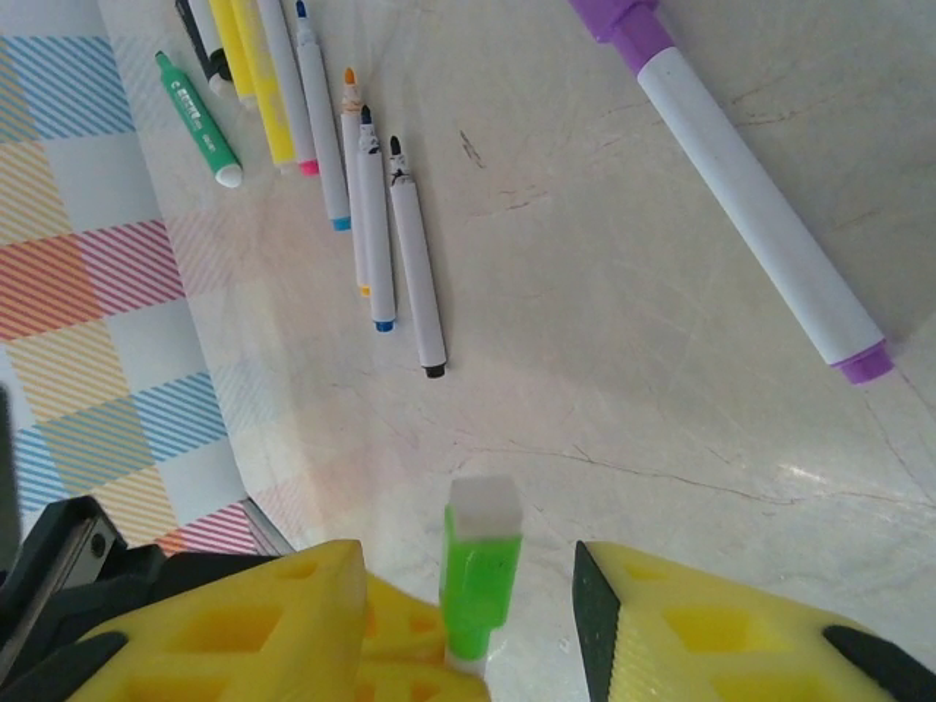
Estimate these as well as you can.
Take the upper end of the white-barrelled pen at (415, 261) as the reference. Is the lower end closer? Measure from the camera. No
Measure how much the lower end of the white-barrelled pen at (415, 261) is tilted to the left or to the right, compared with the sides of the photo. 10° right
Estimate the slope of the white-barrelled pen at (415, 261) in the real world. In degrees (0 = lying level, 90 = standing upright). 1°
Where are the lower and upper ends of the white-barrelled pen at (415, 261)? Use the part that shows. (435, 378) and (394, 136)
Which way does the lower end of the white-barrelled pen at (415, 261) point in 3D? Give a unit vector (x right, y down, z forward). x=0.14, y=0.94, z=0.30
